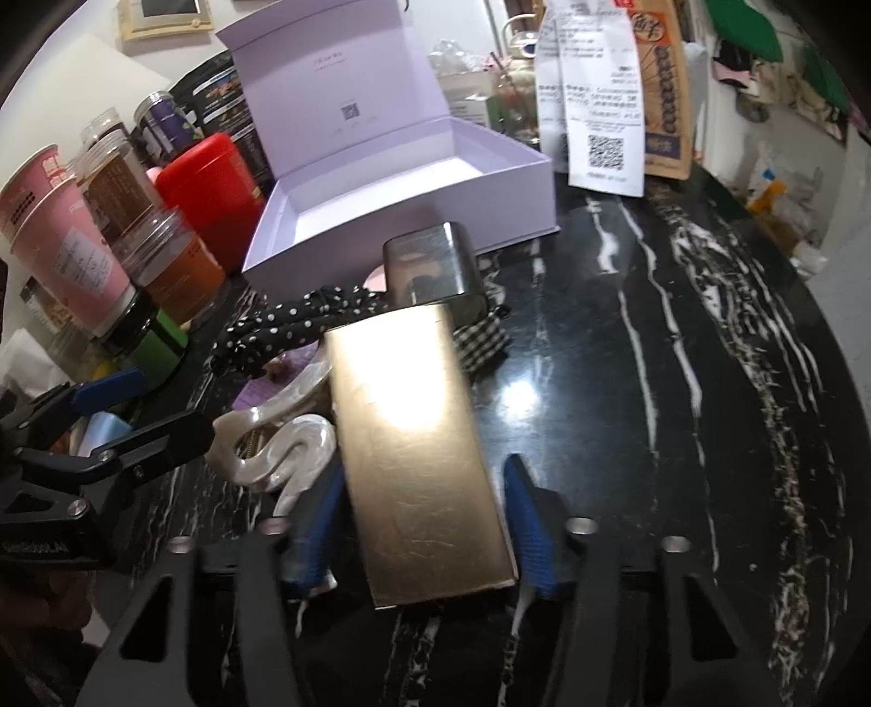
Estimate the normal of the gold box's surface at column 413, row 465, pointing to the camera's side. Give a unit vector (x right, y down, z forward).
[-0.08, -0.44, -0.89]
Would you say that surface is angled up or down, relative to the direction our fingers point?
up
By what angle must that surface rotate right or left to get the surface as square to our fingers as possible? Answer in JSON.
{"turn": "right", "degrees": 7}
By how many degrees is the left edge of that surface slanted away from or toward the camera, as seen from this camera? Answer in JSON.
{"direction": "away", "degrees": 8}
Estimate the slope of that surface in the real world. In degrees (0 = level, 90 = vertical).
14°
